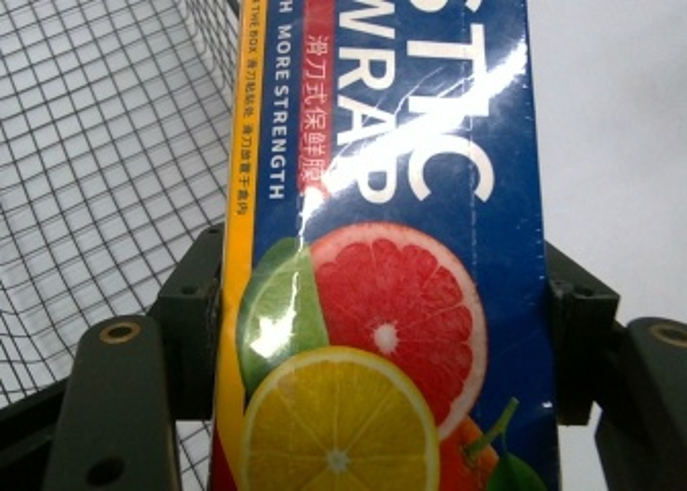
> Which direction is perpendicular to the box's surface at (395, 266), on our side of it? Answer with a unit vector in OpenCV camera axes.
x=0.07, y=-0.22, z=-0.97
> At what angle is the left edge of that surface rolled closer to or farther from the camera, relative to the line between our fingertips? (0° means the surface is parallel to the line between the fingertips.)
1° closer
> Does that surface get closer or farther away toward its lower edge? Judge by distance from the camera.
closer
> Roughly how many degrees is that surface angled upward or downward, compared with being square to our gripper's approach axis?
30° up
